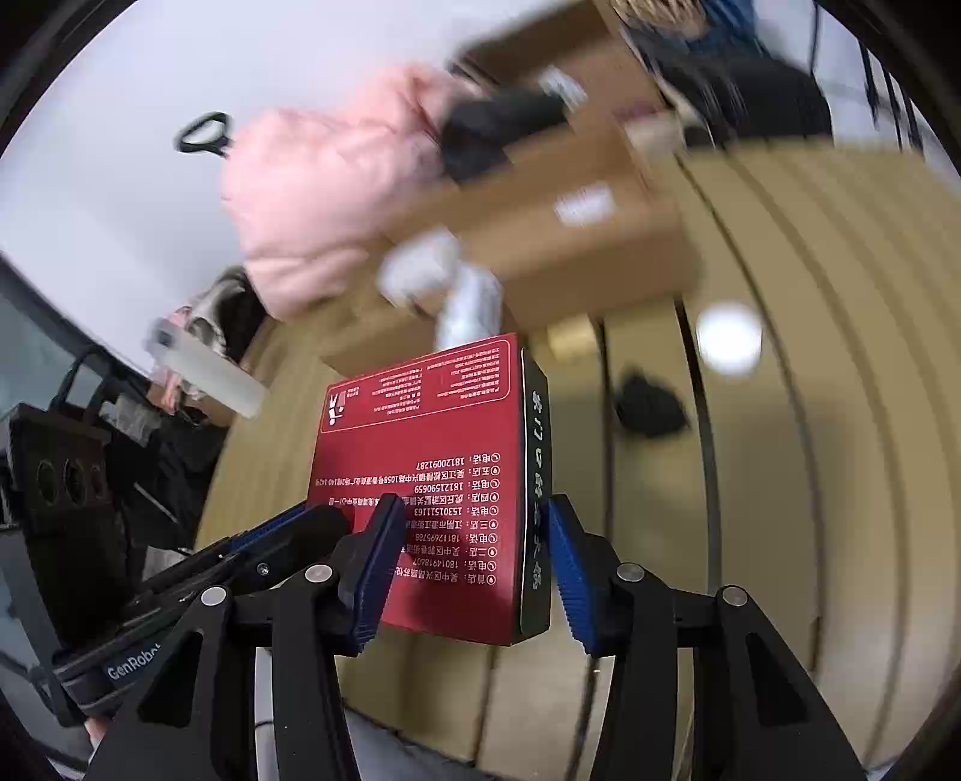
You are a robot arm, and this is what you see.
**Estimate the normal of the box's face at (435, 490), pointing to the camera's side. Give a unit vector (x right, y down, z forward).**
(-0.48, -0.48, -0.73)

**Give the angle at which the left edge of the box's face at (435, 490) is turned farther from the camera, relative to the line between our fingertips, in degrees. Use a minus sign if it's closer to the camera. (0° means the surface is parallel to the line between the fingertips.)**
30

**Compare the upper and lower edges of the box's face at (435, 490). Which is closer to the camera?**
Lower.

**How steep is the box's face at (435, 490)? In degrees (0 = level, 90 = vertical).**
3 degrees.

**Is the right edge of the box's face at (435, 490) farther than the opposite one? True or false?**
False.

